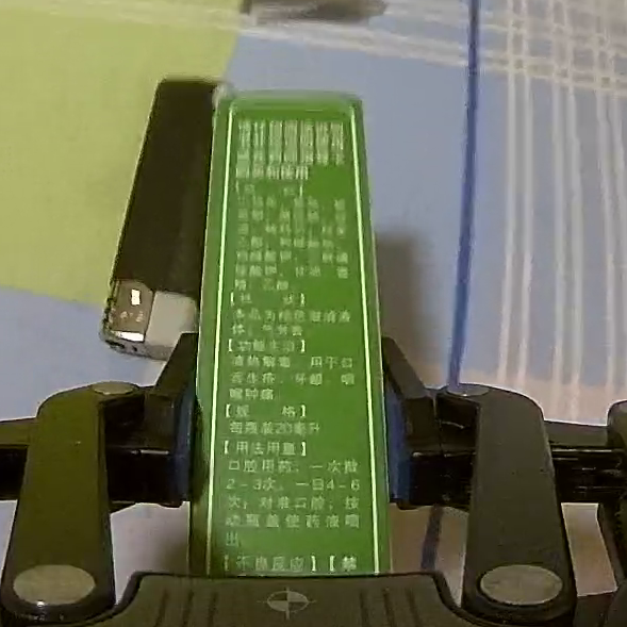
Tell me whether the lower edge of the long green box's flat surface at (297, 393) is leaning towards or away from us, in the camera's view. towards
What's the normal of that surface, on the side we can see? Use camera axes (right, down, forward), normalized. (0.01, -0.51, -0.86)
